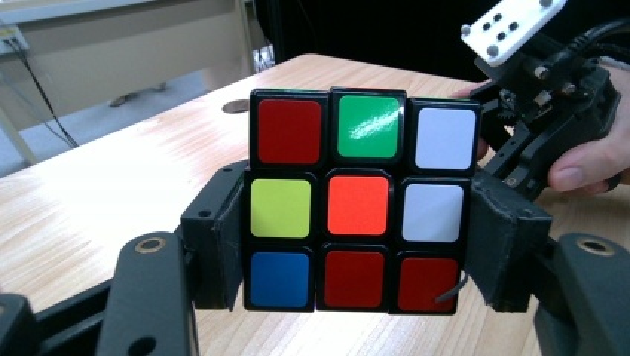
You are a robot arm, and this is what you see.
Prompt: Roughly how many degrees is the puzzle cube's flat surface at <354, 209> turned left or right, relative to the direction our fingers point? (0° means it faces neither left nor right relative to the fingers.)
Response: 3 deg left

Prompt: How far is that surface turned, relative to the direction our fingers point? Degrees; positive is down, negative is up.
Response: -12

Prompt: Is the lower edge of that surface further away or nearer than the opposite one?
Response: further away

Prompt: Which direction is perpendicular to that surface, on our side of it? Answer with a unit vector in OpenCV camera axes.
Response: (-0.04, 0.10, -0.99)

